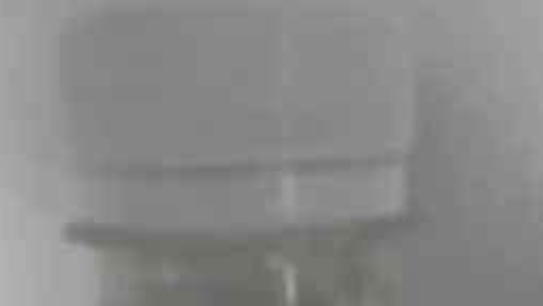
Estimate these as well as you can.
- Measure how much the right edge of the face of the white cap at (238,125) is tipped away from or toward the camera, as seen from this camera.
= 6° away
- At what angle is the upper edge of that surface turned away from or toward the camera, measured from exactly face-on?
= 3° toward
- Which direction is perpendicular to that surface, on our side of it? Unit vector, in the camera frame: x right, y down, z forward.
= [0.14, 0.07, -0.99]
